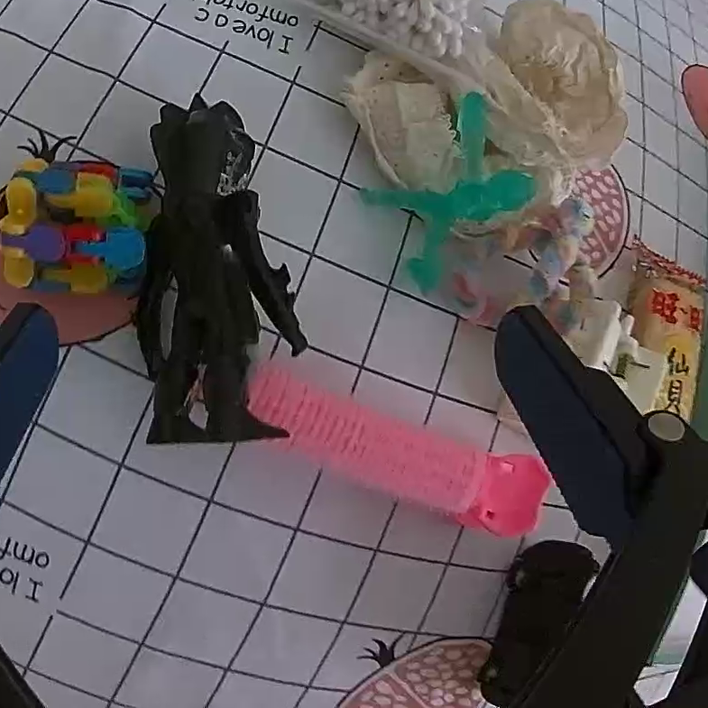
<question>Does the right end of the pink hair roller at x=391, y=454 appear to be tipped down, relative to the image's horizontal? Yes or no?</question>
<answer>yes</answer>
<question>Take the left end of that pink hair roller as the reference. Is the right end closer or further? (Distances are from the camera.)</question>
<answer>further</answer>
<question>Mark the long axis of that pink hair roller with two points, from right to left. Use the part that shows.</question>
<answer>x=540, y=514 and x=245, y=381</answer>
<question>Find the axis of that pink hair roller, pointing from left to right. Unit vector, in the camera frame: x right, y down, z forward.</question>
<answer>x=0.85, y=0.47, z=0.24</answer>
